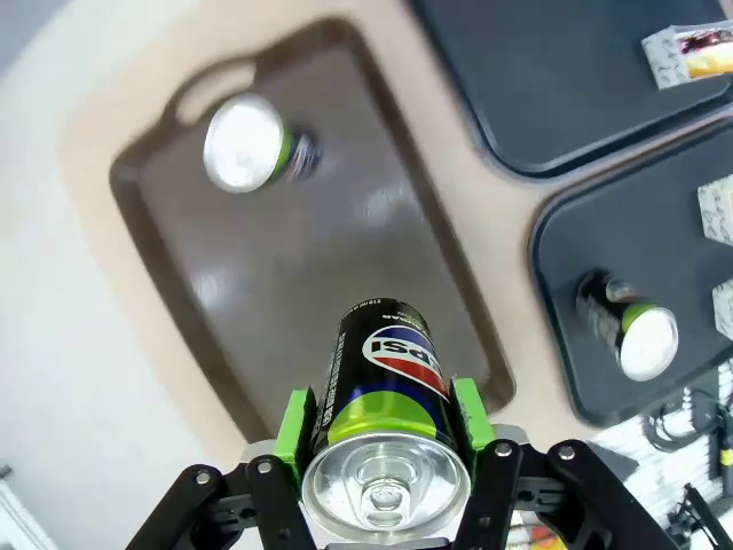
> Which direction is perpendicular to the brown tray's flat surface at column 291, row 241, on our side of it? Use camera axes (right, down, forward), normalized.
x=-0.11, y=0.26, z=-0.96
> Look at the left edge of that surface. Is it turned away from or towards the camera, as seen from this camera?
away
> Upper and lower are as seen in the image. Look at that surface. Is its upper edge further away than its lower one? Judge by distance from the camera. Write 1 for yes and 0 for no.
0
